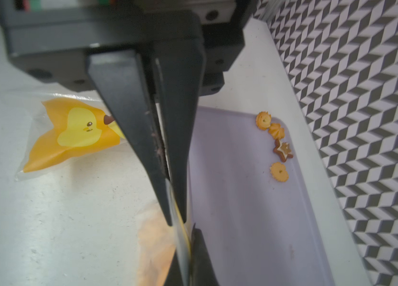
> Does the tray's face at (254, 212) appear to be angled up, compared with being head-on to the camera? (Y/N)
Y
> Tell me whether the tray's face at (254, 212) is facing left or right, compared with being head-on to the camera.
Right
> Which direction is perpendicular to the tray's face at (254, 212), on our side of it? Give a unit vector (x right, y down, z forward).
x=0.45, y=-0.40, z=-0.80
